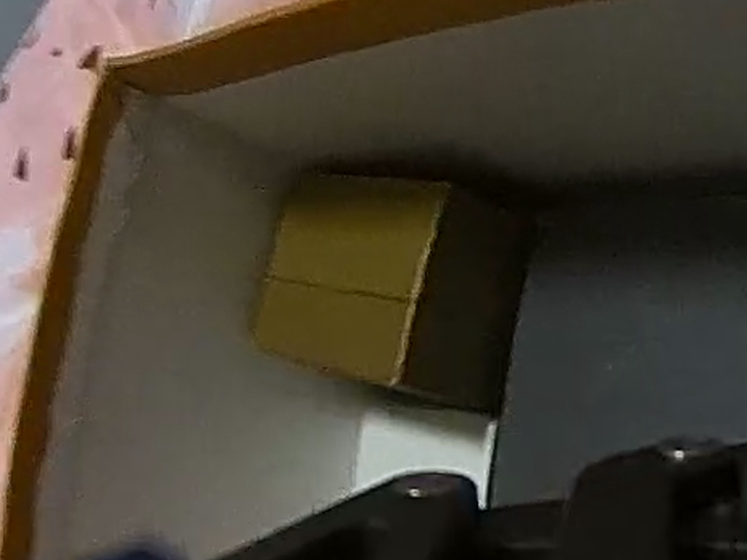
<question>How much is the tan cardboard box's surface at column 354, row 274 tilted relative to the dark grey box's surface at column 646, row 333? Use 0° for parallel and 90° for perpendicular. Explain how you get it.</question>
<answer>Normal (right, down, forward): (-0.75, -0.25, -0.61)
Other normal: (-0.76, -0.25, -0.60)
Result: 1 degree.</answer>
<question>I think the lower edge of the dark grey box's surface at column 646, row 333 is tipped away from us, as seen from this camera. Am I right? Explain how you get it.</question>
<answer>Normal (right, down, forward): (-0.76, -0.25, -0.60)
Result: No.</answer>
